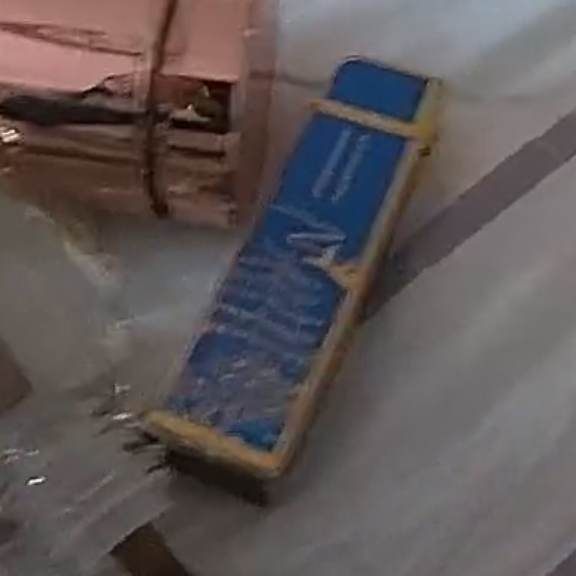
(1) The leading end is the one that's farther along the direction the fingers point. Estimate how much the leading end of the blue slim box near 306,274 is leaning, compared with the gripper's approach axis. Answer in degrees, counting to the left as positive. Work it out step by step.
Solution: Ends: upper 394,64; lower 211,481
Axis, lower to upper (right, down, forward): [0.35, -0.81, 0.47]
Fingers: [-0.07, -0.55, 0.83]
Result: -26
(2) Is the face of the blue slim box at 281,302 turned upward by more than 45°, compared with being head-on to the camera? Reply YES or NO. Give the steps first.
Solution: Normal (right, down, forward): [0.10, -0.46, -0.88]
Result: NO
